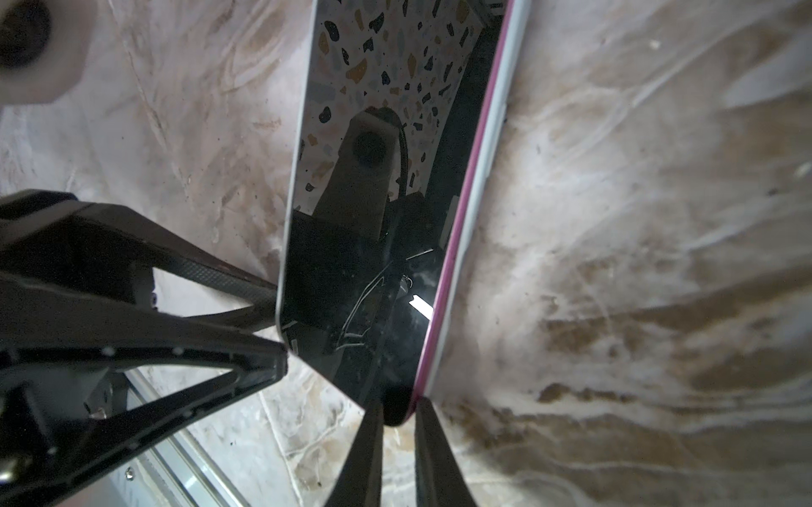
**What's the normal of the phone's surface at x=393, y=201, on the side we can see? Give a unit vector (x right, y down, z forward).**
x=-0.41, y=0.11, z=-0.91

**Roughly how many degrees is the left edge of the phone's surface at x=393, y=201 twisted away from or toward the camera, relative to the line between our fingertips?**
26 degrees away

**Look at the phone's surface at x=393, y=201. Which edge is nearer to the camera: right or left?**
right

